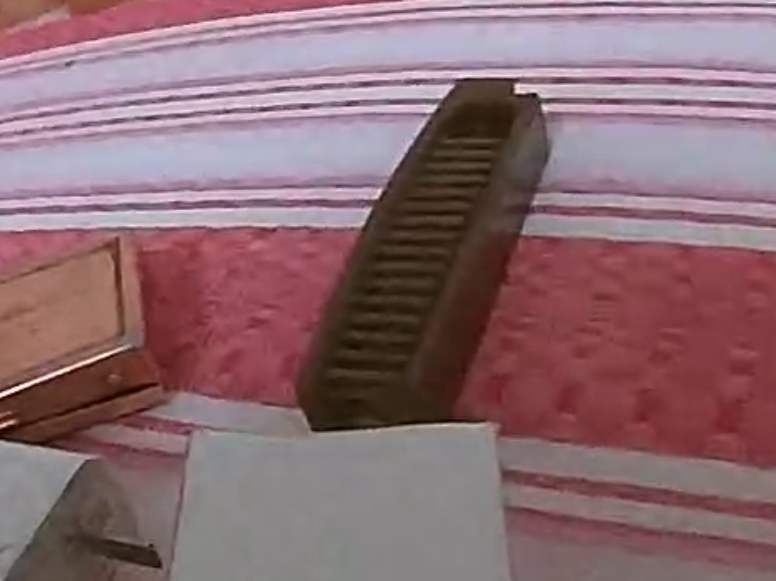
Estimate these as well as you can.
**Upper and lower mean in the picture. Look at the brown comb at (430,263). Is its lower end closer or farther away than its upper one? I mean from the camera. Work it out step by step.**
Ends: lower (352,447); upper (507,79)
Axis, upper to lower (right, down, forward): x=-0.31, y=0.69, z=-0.66
Result: closer

